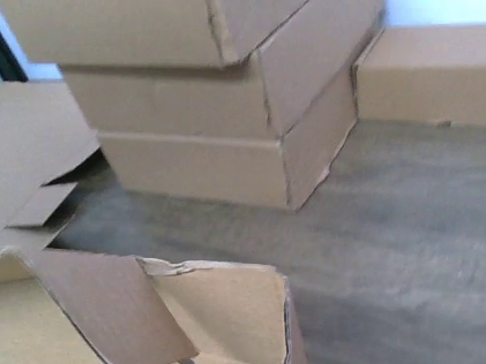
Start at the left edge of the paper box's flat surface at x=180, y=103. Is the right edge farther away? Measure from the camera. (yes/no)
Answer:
No.
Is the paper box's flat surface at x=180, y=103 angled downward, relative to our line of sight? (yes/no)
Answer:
Yes.
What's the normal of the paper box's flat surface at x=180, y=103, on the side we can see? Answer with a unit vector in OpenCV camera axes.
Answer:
(-0.42, 0.64, -0.64)
